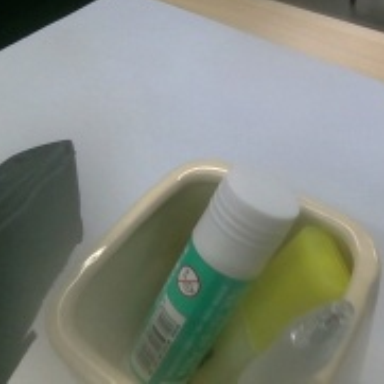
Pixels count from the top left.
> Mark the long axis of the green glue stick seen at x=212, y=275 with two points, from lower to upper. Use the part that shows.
x=145, y=383 and x=271, y=181
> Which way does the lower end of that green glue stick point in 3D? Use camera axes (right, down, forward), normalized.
[-0.42, 0.77, 0.49]
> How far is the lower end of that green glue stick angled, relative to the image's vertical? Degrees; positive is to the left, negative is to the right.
32
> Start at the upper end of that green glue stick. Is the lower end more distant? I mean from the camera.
Yes
